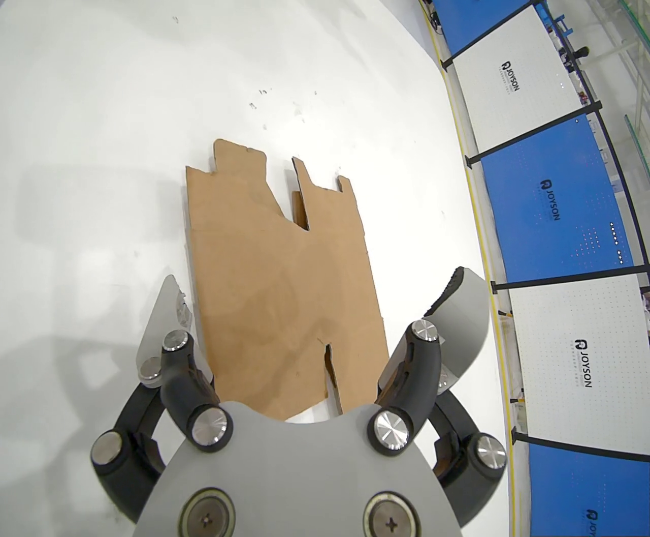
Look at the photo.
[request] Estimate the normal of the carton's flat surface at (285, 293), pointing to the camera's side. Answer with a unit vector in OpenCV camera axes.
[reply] (0.67, -0.14, -0.73)
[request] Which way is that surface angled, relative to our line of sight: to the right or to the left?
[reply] To the right
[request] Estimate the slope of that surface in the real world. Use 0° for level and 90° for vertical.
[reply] 2 deg
